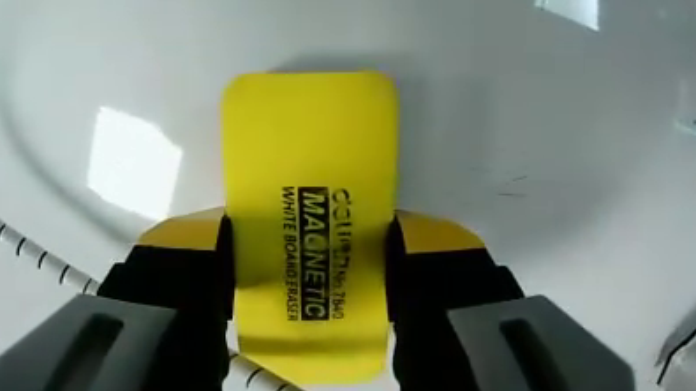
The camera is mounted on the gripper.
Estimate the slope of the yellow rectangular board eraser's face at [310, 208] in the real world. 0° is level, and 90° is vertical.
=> 2°.
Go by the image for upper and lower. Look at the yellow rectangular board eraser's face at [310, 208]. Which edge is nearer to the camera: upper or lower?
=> The upper edge.
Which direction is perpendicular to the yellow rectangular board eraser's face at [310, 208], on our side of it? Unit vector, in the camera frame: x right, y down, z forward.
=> [0.09, 0.29, -0.95]
